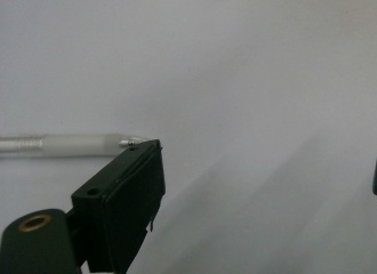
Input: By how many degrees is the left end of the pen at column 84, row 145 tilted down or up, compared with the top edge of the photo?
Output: down by 2 degrees
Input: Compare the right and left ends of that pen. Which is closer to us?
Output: right
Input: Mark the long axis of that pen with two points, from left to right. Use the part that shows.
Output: column 0, row 147 and column 148, row 143
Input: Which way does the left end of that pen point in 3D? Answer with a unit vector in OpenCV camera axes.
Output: [-0.98, 0.03, 0.18]
